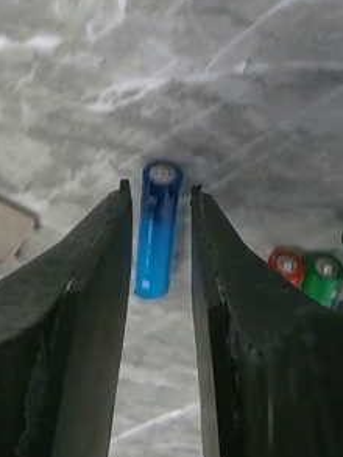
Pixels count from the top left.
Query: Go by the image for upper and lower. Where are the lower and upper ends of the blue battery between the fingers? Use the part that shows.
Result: <151, 298> and <163, 161>
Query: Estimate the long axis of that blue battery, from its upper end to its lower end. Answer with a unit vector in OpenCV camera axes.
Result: x=-0.09, y=0.82, z=0.56
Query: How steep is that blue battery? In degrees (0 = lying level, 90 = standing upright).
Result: 9°
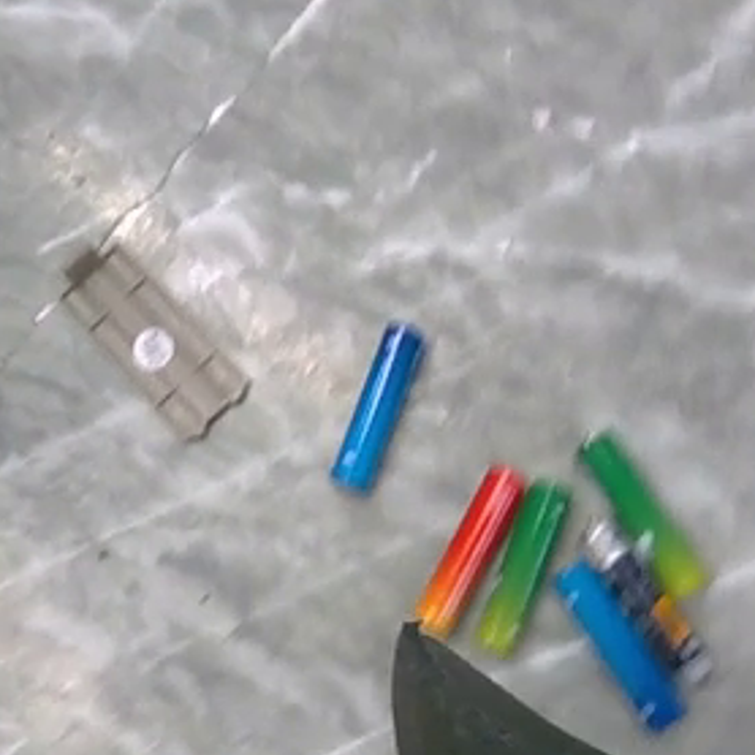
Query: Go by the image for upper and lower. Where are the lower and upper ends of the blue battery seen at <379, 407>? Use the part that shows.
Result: <348, 488> and <411, 325>
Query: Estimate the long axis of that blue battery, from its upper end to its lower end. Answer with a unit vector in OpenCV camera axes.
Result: x=-0.35, y=0.91, z=-0.23
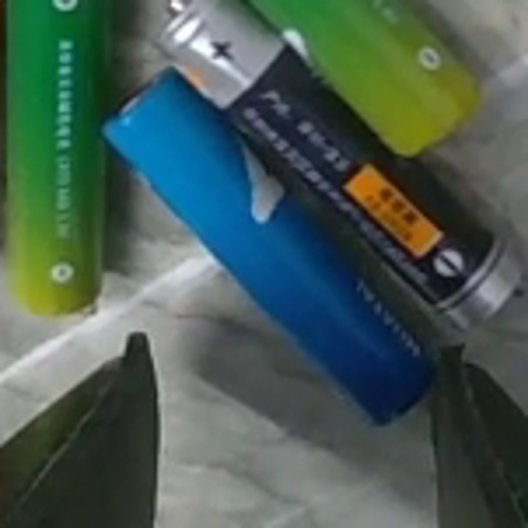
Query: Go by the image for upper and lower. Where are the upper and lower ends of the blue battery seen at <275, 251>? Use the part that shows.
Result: <134, 98> and <414, 403>
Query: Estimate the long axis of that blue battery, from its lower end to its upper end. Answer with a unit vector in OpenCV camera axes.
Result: x=-0.66, y=-0.72, z=-0.23
